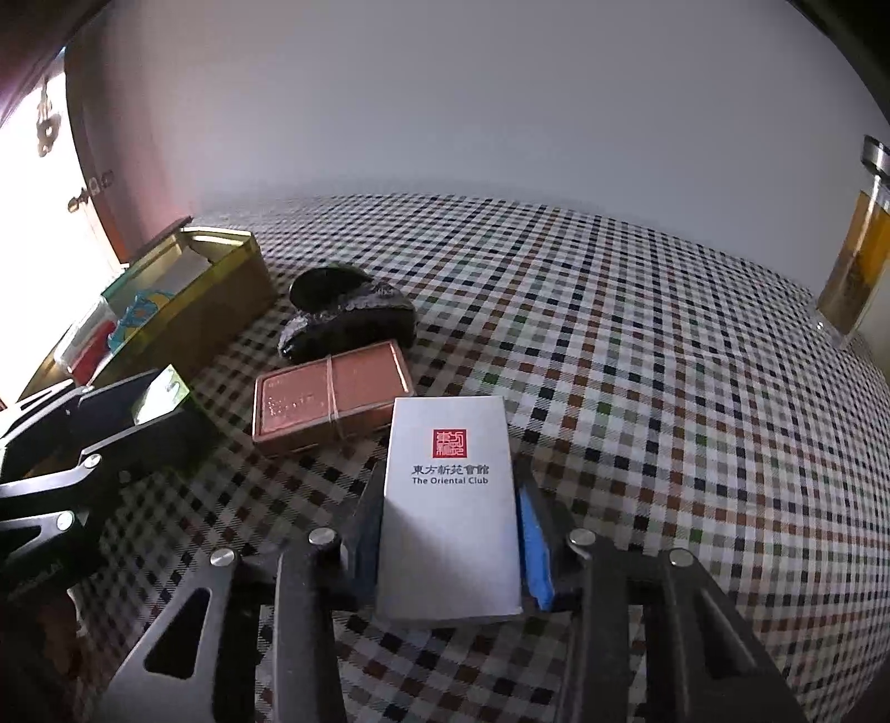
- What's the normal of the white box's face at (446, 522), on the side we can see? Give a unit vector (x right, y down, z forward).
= (-0.04, -0.67, -0.74)
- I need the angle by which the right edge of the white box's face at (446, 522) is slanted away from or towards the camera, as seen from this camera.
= 2 degrees towards the camera
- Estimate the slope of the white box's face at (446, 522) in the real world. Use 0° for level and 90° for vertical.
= 2 degrees
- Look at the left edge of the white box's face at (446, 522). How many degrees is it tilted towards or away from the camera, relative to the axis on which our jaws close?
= 2 degrees away from the camera
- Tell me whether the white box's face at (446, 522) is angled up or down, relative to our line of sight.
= up
